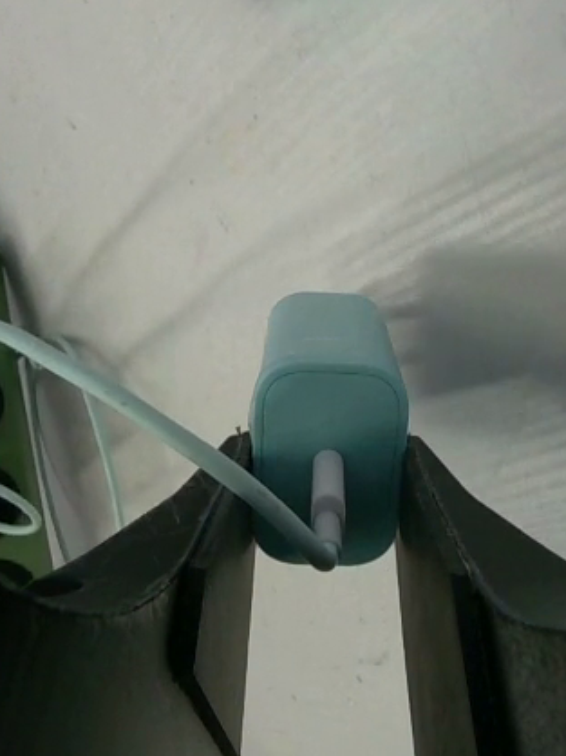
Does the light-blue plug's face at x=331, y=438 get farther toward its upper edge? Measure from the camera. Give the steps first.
Normal (right, down, forward): (-0.03, 0.33, -0.94)
Result: no
